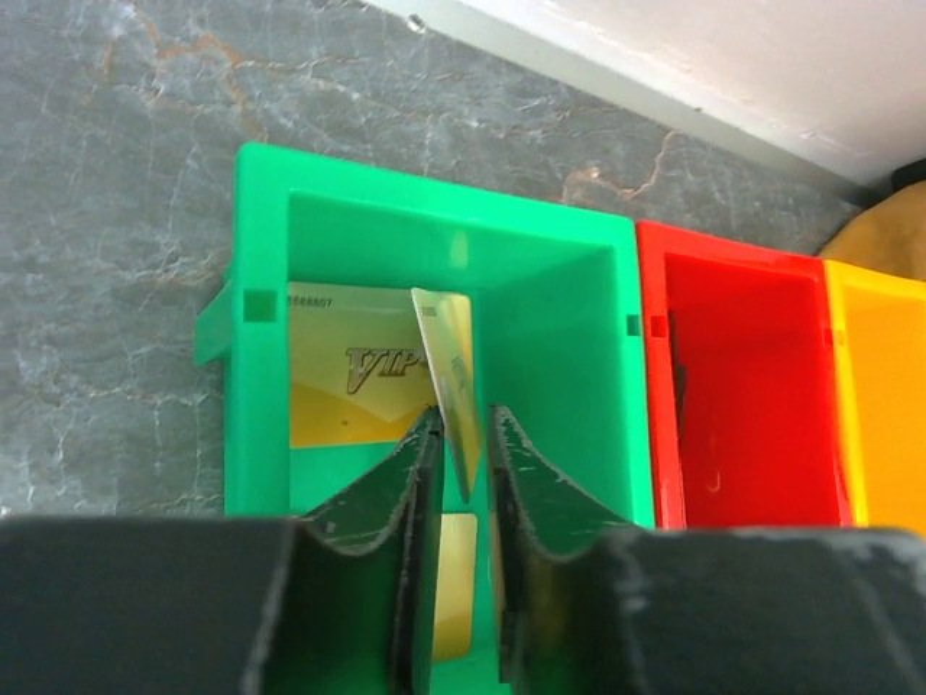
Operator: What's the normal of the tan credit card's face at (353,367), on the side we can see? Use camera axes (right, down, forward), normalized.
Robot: (0.51, -0.06, -0.86)
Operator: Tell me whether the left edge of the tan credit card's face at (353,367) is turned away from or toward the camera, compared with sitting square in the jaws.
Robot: toward
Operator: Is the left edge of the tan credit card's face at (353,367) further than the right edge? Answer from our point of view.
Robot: no
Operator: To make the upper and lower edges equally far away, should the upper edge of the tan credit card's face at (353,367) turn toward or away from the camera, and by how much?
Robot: turn it toward the camera by 2°
